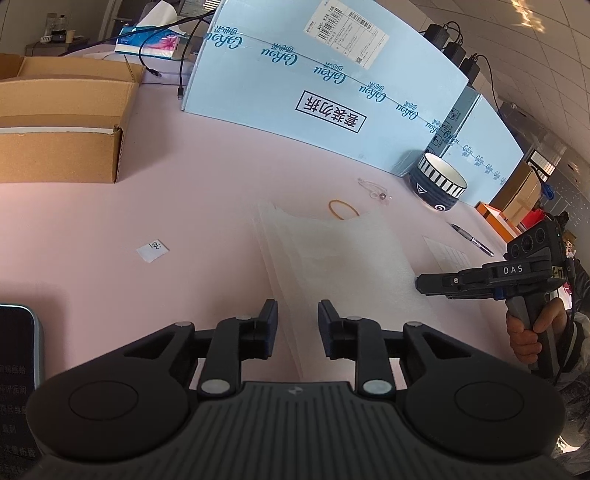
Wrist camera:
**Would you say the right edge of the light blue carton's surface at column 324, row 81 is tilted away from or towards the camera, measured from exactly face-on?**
Away.

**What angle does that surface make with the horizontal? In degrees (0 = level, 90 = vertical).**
90 degrees.

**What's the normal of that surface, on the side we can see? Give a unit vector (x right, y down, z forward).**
x=0.25, y=0.70, z=-0.66

